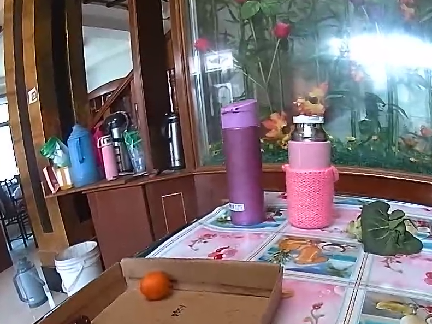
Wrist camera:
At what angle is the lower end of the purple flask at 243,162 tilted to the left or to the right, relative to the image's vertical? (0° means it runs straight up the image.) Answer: 5 degrees right
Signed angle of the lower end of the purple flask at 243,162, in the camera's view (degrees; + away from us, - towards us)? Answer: 6
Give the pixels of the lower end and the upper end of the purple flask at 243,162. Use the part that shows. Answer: 248,225 and 237,100
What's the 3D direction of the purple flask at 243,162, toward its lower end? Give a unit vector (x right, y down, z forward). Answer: x=0.11, y=0.99, z=0.10
